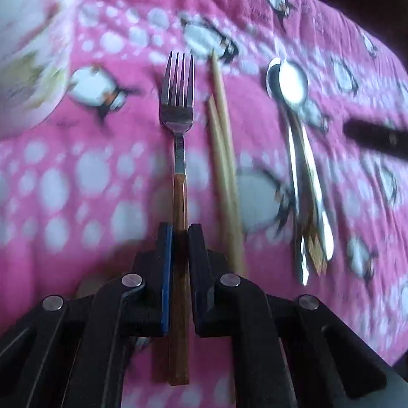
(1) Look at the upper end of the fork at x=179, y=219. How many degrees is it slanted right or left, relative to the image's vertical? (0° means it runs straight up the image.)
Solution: 1° left
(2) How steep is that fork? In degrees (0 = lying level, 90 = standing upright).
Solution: 4°
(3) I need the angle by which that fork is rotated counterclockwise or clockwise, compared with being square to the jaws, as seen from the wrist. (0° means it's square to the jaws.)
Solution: 1° counterclockwise
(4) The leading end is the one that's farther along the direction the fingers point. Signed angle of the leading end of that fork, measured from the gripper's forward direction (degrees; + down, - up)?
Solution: -47
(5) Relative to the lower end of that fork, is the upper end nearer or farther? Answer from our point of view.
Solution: farther
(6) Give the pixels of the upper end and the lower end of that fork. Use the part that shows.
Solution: x=177, y=52 and x=181, y=384
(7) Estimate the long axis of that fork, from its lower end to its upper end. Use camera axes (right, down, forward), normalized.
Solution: [-0.05, -0.93, 0.35]
